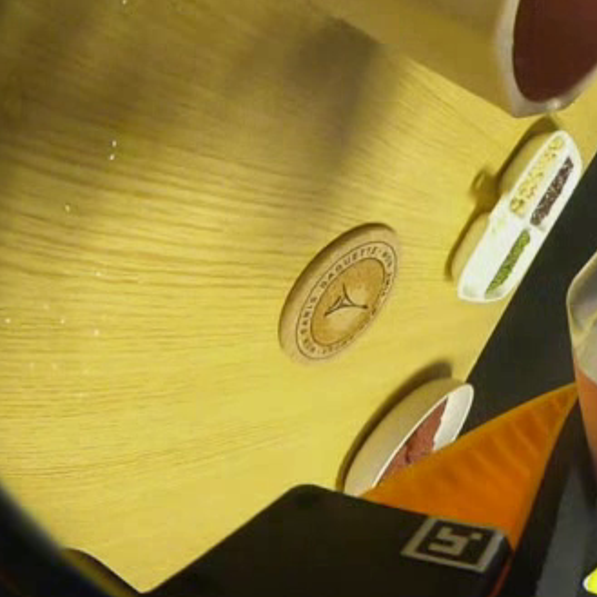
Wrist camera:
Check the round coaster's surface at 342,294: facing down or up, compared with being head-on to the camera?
Down.

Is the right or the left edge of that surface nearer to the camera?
Left.

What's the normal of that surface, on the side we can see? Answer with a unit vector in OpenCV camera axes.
x=0.66, y=0.49, z=-0.57

